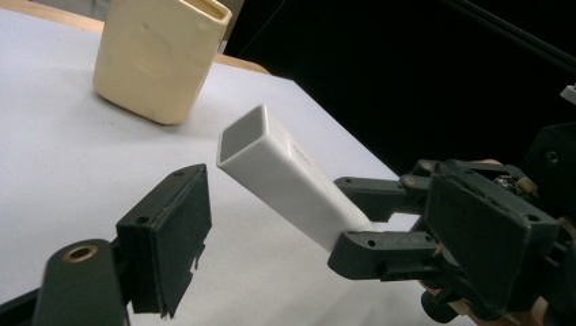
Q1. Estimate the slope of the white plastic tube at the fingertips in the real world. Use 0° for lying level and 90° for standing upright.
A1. 20 deg

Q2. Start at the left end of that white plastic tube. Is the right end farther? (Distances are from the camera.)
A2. yes

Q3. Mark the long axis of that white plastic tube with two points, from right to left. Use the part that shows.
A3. (364, 246) and (226, 128)

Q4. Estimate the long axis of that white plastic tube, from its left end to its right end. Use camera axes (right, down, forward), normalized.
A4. x=0.62, y=0.57, z=0.54

